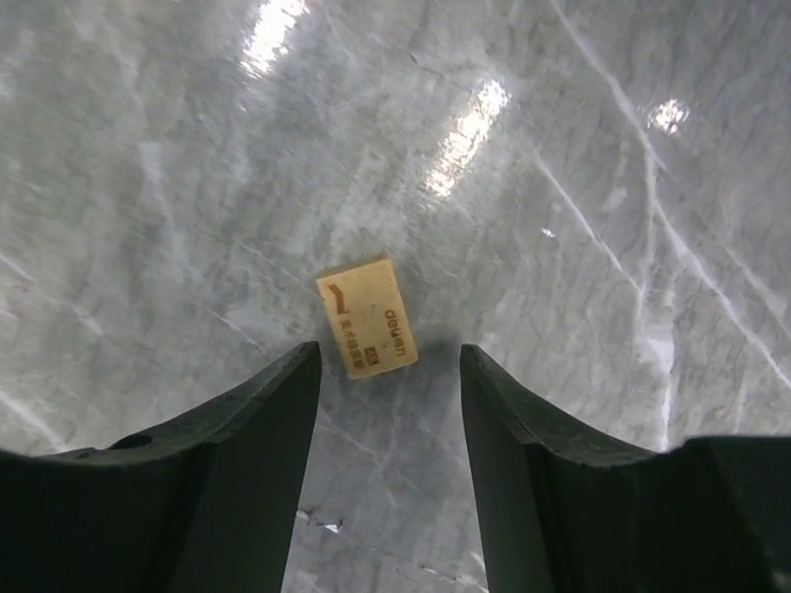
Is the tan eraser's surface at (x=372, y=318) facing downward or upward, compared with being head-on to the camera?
downward

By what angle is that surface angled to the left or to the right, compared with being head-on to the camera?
to the right by 3 degrees

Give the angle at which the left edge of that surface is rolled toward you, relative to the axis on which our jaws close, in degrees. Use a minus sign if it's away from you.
8

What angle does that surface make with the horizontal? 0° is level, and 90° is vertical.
2 degrees

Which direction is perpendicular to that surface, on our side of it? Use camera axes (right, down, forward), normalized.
(0.10, 0.22, -0.97)

